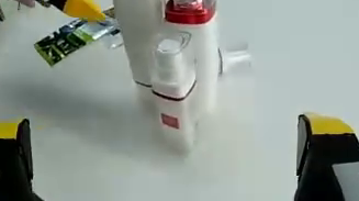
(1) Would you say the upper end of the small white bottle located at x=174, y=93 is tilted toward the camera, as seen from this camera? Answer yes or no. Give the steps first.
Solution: Ends: upper x=168, y=33; lower x=181, y=152
Axis, lower to upper (right, down, forward): x=-0.07, y=-0.73, z=-0.68
Result: Yes.
